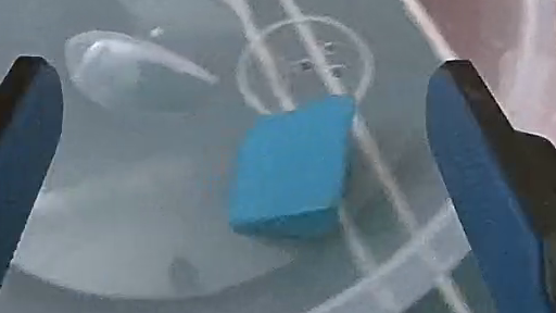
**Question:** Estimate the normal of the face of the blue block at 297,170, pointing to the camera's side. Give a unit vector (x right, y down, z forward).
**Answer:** [-0.72, -0.31, -0.62]

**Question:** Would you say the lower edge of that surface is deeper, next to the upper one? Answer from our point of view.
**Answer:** No.

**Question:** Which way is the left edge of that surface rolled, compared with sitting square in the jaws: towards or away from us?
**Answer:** Away.

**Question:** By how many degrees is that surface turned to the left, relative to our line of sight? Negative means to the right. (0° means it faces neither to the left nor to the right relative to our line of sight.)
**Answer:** 47

